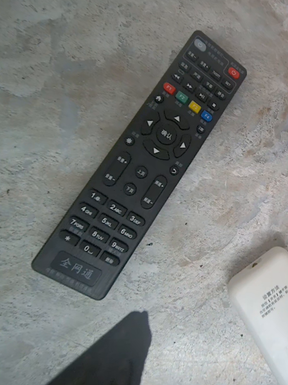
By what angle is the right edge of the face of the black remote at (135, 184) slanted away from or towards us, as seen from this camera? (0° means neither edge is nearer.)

towards us by 8 degrees

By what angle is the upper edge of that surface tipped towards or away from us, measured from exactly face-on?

towards us by 2 degrees

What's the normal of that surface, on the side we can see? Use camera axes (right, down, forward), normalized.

(-0.11, 0.06, -0.99)

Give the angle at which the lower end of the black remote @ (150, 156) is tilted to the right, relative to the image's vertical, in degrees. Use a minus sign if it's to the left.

-33

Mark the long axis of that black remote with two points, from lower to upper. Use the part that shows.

(65, 288) and (222, 47)

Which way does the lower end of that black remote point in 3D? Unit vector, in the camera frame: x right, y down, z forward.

(-0.52, 0.85, 0.11)

